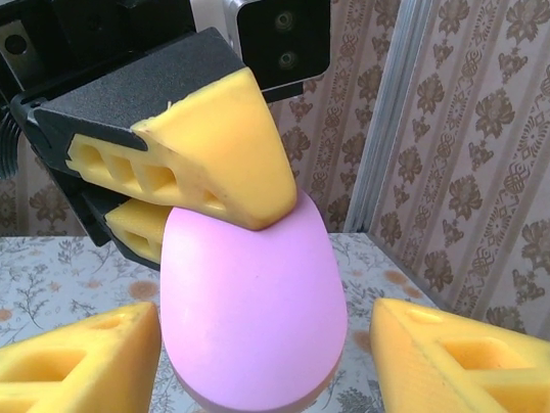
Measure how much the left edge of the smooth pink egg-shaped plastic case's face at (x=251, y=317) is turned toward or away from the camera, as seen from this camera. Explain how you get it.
Normal (right, down, forward): (0.08, -0.56, -0.82)
Result: toward by 2°
